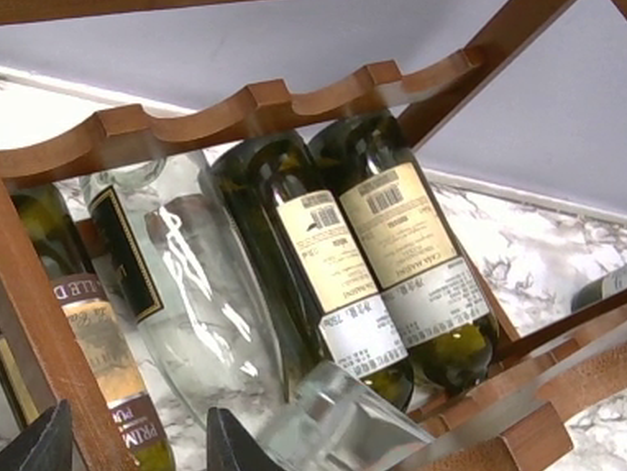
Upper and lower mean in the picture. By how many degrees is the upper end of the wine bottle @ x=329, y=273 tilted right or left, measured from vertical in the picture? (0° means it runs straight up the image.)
26° left
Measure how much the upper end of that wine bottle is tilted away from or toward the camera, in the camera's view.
8° away
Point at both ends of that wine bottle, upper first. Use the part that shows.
x=262, y=136 and x=396, y=412
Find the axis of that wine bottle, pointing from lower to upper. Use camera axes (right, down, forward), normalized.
[-0.44, -0.88, 0.19]
